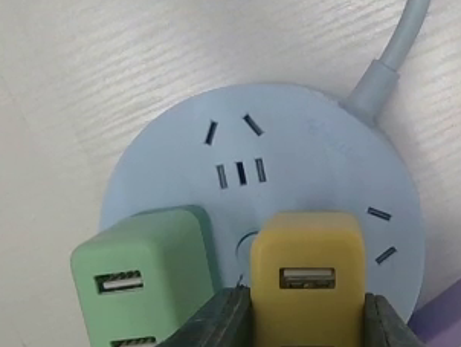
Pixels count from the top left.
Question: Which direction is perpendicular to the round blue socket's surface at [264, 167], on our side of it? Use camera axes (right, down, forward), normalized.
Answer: (-0.22, 0.16, -0.96)

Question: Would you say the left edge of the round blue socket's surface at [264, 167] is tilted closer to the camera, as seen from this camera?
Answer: No.

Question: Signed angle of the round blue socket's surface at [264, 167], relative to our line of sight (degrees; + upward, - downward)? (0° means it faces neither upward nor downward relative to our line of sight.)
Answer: -8

